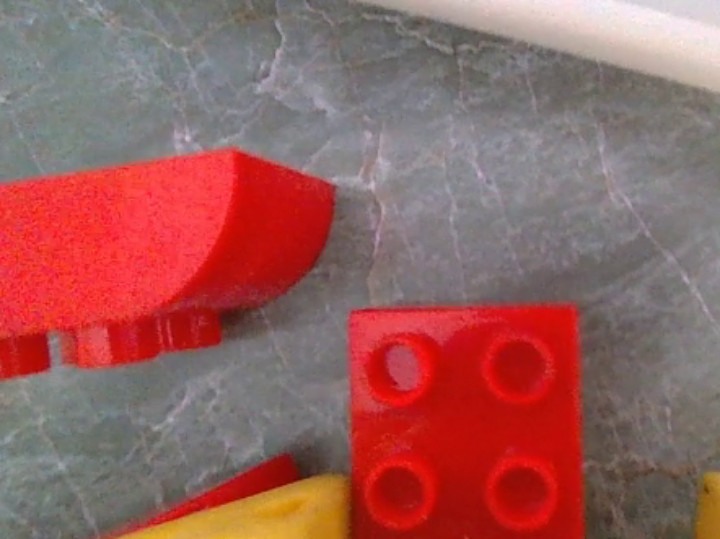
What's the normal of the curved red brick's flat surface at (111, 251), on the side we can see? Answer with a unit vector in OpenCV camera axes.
[-0.30, 0.03, -0.95]
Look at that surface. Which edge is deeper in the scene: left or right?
left
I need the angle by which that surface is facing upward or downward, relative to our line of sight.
down by 1 degree
